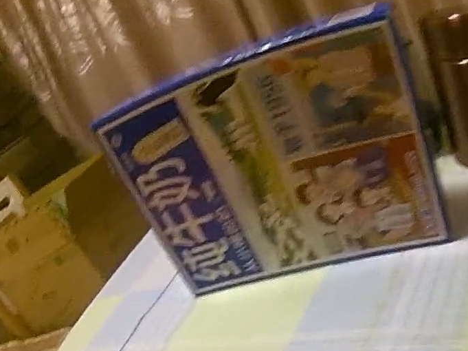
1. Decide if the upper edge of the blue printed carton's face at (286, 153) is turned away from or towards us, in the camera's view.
Towards.
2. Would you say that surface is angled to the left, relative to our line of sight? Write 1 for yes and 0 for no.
1
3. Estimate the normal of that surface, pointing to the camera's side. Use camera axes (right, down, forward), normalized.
[-0.26, 0.43, -0.86]
